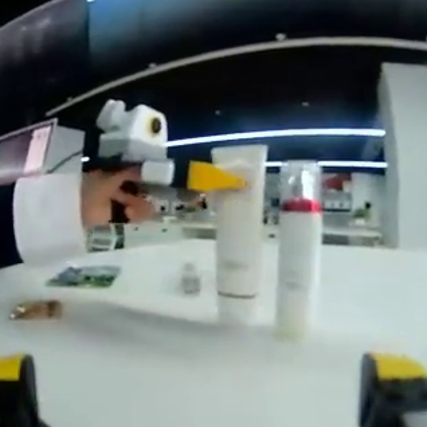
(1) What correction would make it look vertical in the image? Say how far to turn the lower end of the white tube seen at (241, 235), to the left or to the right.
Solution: turn it 4 degrees to the right
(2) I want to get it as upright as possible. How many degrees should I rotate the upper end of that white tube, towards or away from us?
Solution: turn it 1 degree towards us
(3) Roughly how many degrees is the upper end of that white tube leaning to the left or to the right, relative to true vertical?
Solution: 3 degrees to the right
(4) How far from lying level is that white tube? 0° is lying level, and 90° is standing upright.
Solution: 87 degrees
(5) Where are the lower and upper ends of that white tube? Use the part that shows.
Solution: (233, 325) and (245, 145)
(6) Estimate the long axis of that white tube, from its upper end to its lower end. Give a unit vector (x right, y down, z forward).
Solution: (-0.06, 1.00, -0.01)
